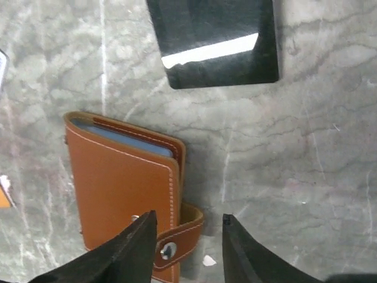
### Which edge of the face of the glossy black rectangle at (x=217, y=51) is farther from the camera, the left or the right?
left

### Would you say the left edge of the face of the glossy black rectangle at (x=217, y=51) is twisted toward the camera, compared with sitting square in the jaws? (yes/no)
no

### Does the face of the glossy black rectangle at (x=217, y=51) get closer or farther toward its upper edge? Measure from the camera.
closer

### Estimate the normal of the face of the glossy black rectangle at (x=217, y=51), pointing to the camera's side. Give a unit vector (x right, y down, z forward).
x=-0.41, y=0.50, z=-0.77

